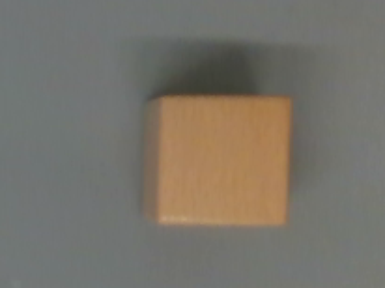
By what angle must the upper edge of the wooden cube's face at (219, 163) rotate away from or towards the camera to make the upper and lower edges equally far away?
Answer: turn it 2 deg away from the camera
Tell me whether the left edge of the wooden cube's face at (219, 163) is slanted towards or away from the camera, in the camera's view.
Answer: towards
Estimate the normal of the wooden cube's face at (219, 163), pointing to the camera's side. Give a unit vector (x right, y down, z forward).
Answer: (0.18, 0.01, -0.98)
